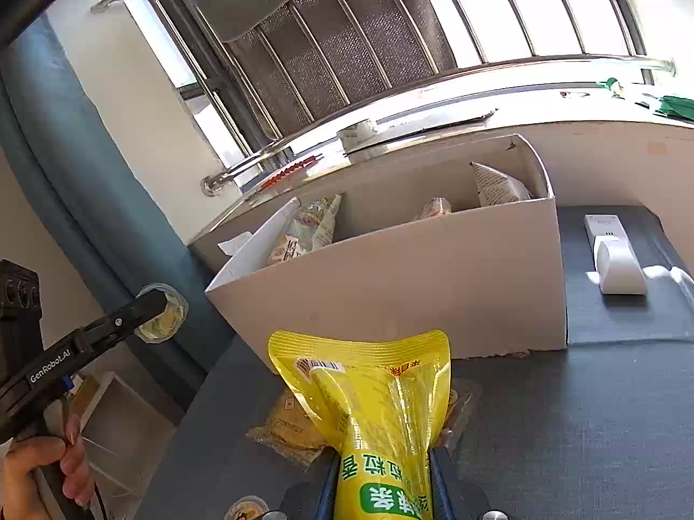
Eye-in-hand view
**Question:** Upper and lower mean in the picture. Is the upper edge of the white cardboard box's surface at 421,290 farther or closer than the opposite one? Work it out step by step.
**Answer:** Normal (right, down, forward): [-0.29, 0.55, -0.79]
Result: Closer.

